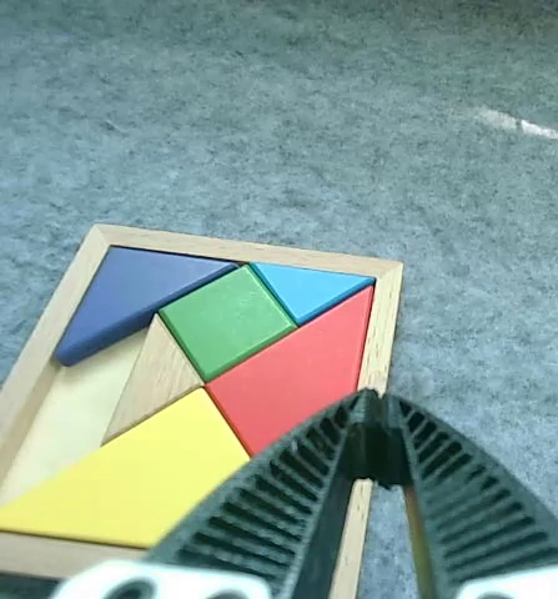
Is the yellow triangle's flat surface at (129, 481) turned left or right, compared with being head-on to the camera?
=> left
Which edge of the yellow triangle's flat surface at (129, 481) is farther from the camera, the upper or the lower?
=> upper
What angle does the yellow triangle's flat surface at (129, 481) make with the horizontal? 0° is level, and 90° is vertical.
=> 1°
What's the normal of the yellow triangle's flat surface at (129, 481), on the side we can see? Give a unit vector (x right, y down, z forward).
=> (-0.12, -0.56, -0.82)
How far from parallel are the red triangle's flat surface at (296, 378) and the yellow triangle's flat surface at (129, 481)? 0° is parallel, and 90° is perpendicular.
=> 1°
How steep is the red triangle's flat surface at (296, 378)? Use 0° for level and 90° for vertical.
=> 1°
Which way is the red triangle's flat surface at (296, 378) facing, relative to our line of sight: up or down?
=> up
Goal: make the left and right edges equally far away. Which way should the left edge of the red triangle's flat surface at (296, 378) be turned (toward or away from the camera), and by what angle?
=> turn it 6° toward the camera
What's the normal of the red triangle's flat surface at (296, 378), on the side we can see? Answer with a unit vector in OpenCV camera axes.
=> (-0.11, -0.56, -0.82)
